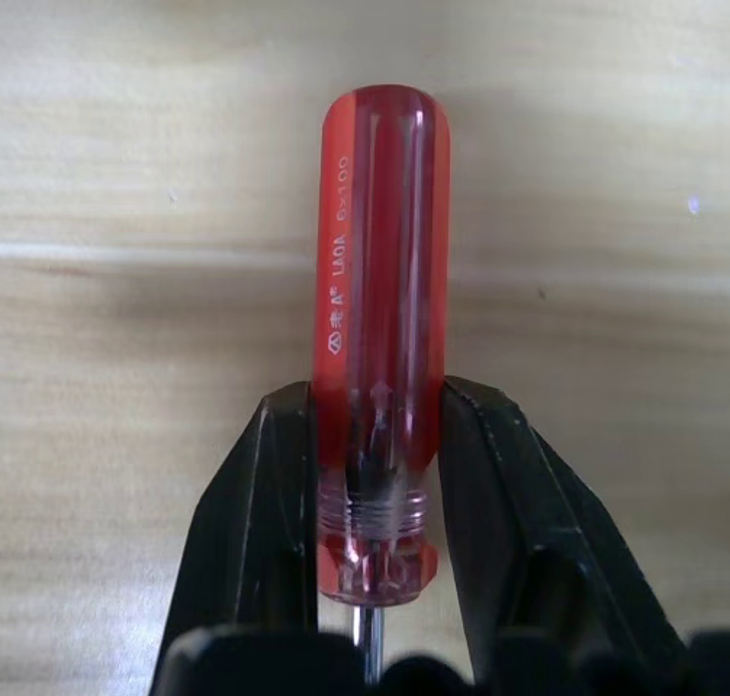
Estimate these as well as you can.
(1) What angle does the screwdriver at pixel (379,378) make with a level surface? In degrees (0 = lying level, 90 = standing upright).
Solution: 4 deg
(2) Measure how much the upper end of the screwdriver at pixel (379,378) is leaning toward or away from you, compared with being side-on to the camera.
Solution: toward by 4 deg
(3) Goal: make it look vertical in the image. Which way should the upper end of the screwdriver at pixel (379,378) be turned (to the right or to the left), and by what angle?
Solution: turn it left by 2 deg
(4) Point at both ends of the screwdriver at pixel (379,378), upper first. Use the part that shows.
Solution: (388,86) and (368,682)
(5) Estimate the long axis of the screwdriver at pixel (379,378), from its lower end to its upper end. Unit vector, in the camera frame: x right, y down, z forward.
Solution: [0.03, -1.00, 0.00]
